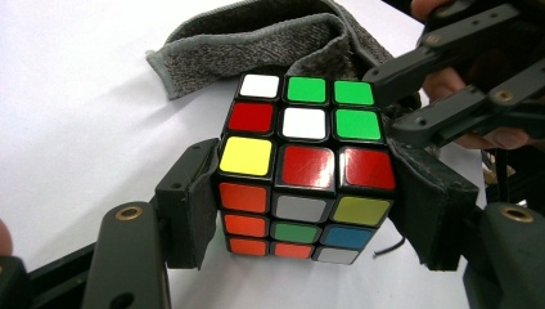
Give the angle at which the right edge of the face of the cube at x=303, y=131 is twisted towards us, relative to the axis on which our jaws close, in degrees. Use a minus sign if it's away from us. -2
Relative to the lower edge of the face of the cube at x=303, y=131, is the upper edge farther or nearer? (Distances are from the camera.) Farther.
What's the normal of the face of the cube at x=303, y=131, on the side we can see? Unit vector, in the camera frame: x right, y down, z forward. [0.04, -0.60, -0.80]
